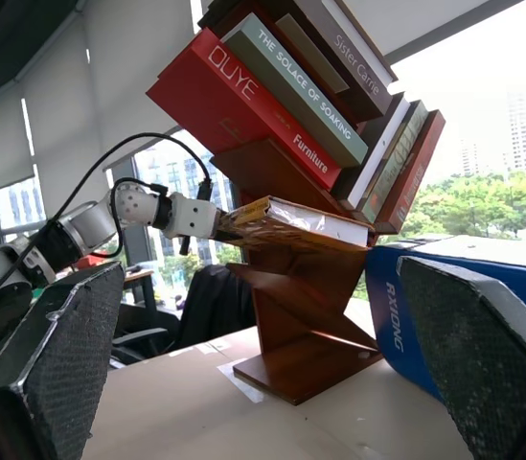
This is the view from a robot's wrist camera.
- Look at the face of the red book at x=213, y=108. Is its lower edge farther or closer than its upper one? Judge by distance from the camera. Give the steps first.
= Normal (right, down, forward): x=-0.38, y=0.82, z=-0.42
Result: farther
